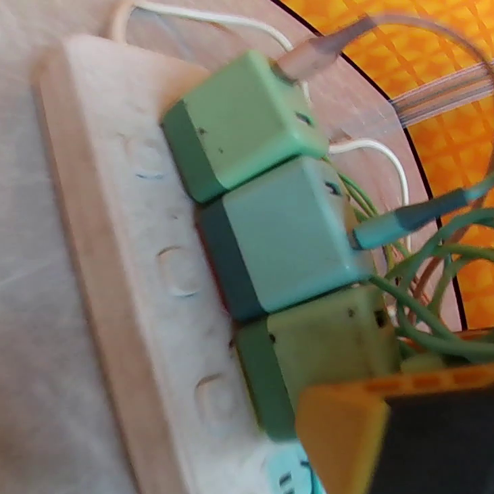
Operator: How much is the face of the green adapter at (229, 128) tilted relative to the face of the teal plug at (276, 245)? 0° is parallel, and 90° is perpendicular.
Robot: 1°
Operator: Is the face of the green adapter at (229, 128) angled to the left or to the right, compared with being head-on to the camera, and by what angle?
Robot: left by 33°
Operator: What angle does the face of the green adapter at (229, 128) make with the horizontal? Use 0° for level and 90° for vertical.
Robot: 82°
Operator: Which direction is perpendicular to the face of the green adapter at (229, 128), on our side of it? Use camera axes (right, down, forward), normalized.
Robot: [-0.50, -0.01, -0.86]
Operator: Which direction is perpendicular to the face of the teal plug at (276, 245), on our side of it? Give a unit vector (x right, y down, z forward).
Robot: [-0.49, 0.00, -0.87]
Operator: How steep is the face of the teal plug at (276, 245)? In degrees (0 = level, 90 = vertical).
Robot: 81°
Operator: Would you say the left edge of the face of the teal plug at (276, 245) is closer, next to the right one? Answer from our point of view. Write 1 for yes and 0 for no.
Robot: 0
